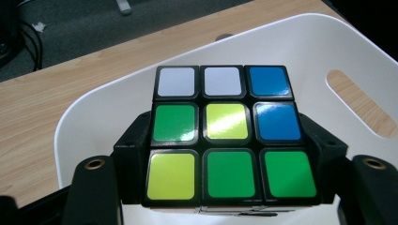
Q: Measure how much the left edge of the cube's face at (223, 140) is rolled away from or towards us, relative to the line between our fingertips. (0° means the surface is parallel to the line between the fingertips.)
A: 0 deg
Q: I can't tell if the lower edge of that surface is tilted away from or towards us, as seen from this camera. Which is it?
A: Towards
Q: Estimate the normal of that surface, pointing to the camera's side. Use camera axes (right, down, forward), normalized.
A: x=-0.01, y=-0.51, z=-0.86
